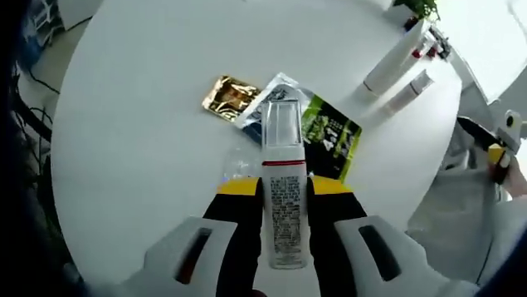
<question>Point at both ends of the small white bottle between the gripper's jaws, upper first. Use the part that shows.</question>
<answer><281, 100> and <287, 269></answer>
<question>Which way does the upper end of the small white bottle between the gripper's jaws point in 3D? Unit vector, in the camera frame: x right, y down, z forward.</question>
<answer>[-0.02, -1.00, 0.04]</answer>
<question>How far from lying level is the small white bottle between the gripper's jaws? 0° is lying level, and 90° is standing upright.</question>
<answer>15 deg</answer>
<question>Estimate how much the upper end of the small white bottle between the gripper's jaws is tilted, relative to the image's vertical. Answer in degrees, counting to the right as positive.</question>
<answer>-2</answer>
